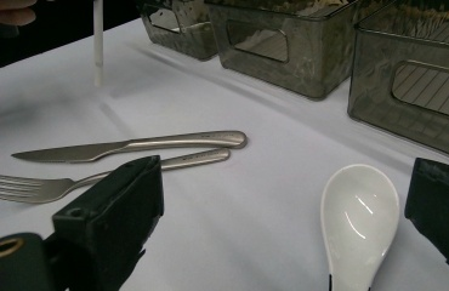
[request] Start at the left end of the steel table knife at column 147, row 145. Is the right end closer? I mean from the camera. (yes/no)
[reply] yes
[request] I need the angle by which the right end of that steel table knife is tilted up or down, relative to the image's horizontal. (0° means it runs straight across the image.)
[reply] 6° up
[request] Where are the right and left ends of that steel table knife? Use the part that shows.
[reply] column 246, row 134 and column 13, row 160
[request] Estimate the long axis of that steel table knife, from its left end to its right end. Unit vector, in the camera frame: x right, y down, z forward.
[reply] x=0.97, y=-0.11, z=-0.22
